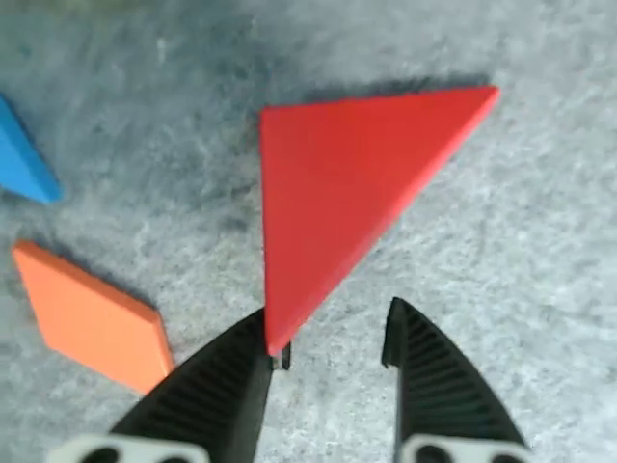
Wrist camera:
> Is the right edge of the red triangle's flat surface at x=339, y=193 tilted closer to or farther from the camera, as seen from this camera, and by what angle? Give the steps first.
Normal (right, down, forward): (-0.13, -0.30, -0.94)
Result: 4° closer
